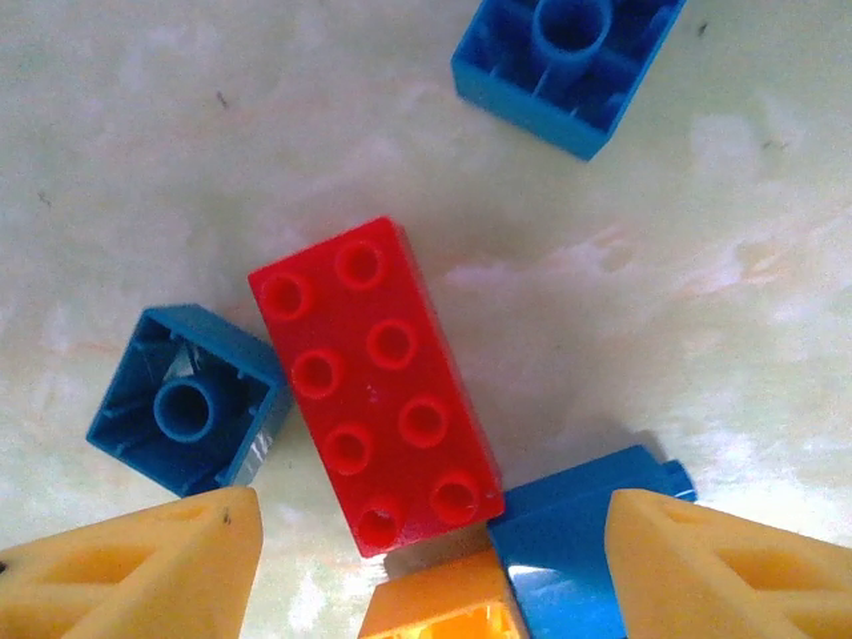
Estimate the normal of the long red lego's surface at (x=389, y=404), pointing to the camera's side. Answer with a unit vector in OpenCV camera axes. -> (-0.05, 0.07, -1.00)
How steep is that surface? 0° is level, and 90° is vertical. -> 4 deg
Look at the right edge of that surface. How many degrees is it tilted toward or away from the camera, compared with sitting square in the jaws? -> 2 deg toward the camera
